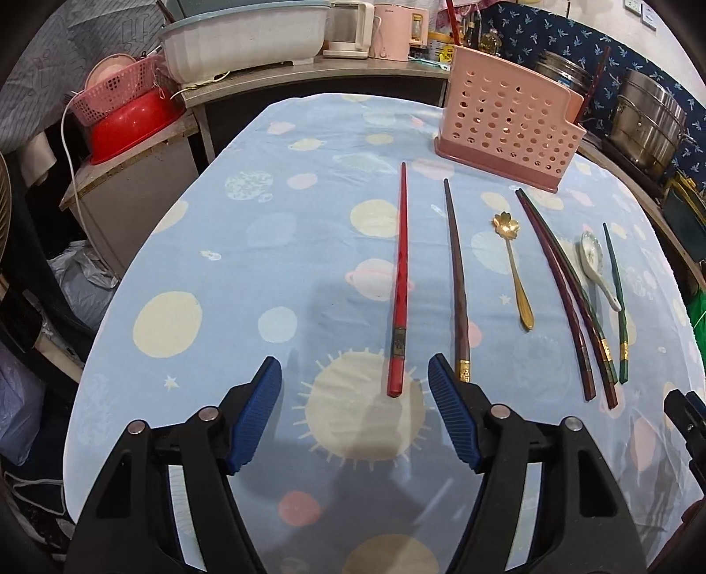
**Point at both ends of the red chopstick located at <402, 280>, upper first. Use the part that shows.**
<403, 162> and <394, 397>

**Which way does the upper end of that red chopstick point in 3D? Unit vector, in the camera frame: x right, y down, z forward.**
(0.14, -0.79, 0.59)

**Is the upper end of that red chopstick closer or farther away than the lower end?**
farther away

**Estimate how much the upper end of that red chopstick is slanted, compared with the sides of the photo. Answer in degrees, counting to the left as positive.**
-2

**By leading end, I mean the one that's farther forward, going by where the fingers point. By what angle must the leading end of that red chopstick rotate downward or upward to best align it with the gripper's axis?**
turn it 38° downward

